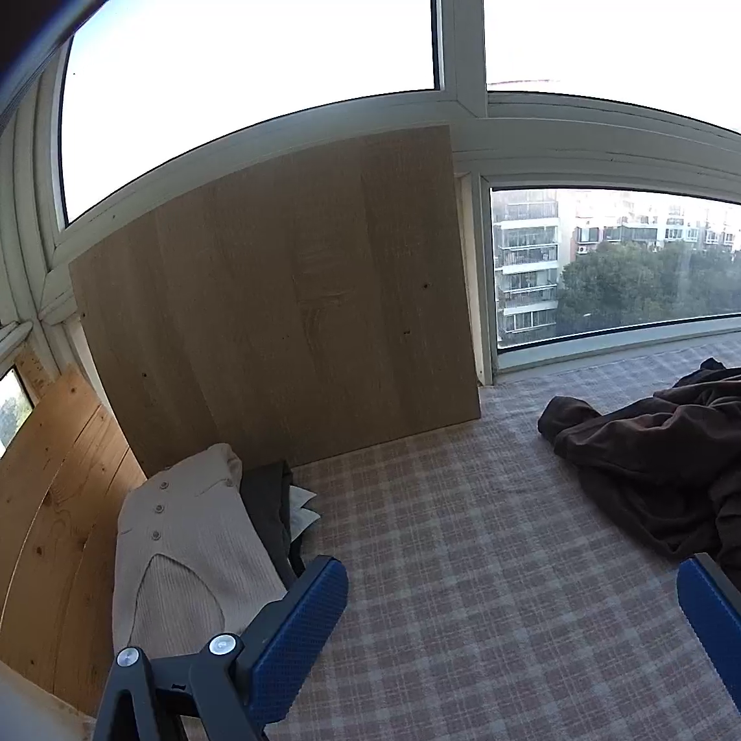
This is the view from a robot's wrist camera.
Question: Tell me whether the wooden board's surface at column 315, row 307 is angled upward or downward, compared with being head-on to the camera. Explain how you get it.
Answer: Normal (right, down, forward): (0.04, 0.35, -0.93)
Result: downward

